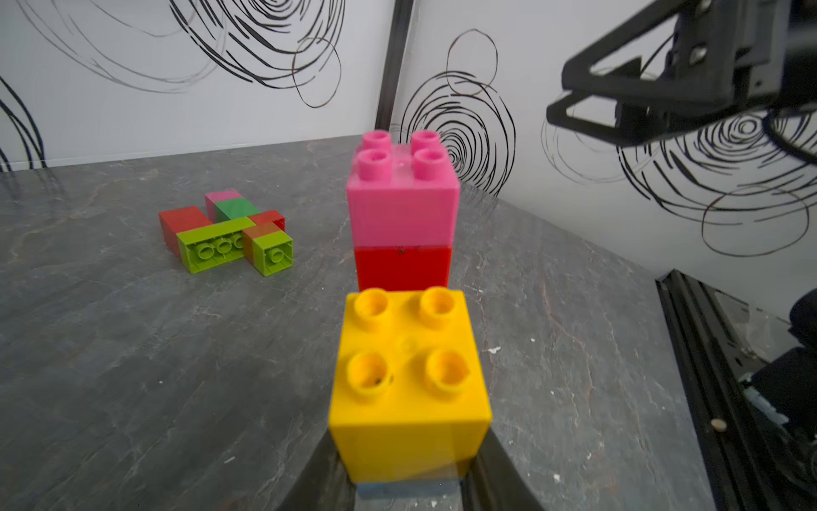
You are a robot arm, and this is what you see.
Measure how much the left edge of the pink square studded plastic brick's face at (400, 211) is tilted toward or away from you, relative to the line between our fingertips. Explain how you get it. Normal (right, down, forward): x=-0.04, y=0.61, z=-0.79
Line between the fingertips: x=1.00, y=0.00, z=0.01
Result: away from me by 3°
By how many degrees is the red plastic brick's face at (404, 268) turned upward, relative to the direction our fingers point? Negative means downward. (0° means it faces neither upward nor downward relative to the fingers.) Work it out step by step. Normal (right, down, forward): x=-0.07, y=0.59, z=-0.80
Fingers: x=-0.01, y=-0.45, z=0.89
Result: -10
